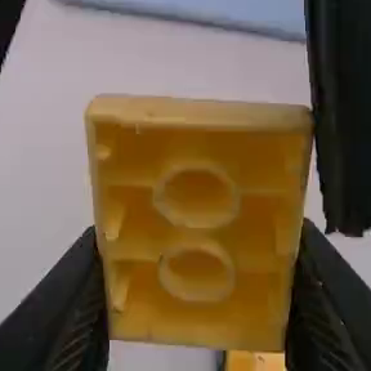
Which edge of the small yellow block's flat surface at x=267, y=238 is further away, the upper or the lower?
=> the lower edge
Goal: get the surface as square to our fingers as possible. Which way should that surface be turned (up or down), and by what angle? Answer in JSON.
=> {"turn": "down", "degrees": 2}
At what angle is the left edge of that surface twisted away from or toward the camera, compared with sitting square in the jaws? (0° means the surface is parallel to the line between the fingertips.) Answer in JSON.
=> {"direction": "away", "degrees": 3}
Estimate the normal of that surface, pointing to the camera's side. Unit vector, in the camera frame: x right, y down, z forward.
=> (-0.07, 0.60, -0.80)
